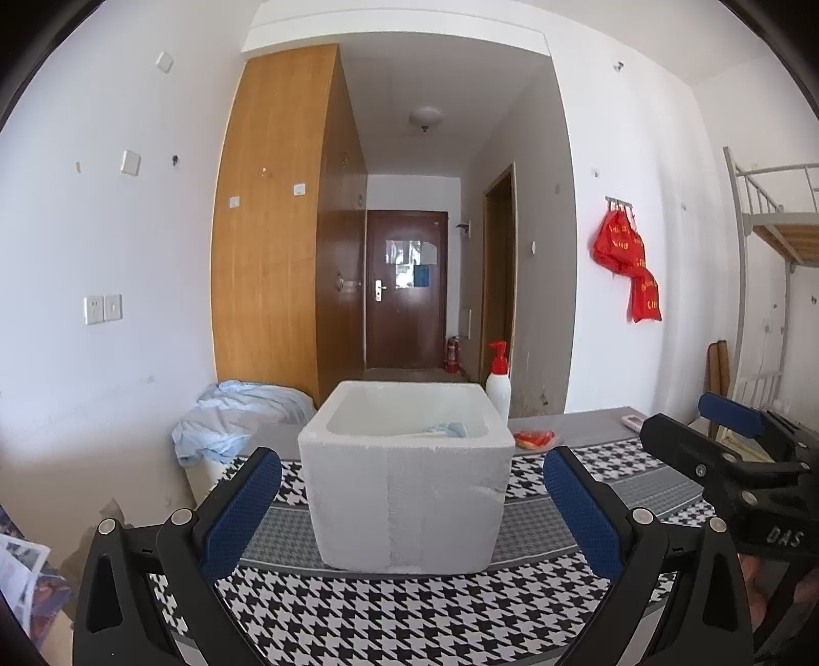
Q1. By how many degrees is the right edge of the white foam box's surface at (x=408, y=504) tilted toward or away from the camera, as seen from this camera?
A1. toward by 1 deg

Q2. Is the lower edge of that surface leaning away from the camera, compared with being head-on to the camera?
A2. yes

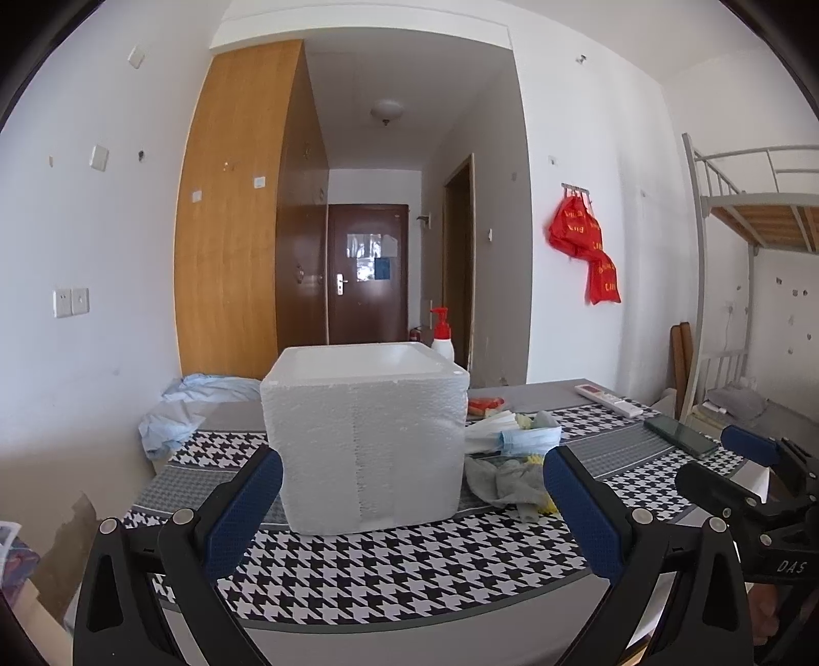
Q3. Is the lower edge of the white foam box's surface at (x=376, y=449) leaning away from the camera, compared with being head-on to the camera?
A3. yes

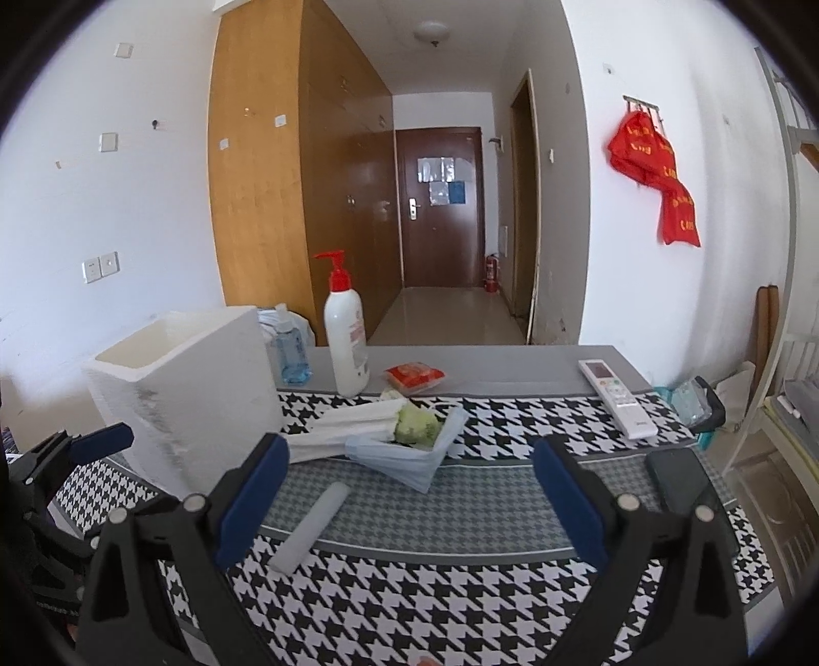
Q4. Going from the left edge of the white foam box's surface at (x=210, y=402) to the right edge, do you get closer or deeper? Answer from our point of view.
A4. deeper

